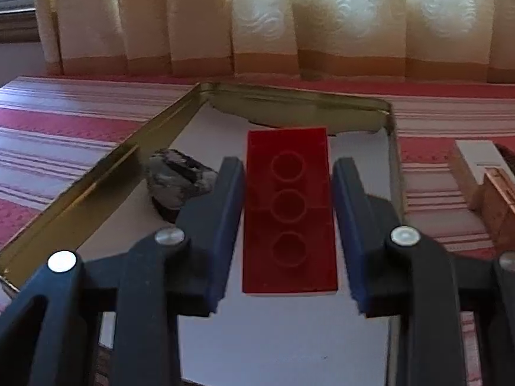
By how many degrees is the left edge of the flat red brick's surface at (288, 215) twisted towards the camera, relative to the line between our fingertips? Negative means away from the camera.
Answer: -7
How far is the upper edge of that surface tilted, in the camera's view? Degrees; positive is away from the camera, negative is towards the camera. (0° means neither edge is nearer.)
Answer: 15
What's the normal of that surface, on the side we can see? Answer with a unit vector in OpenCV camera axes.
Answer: [-0.17, -0.32, -0.93]
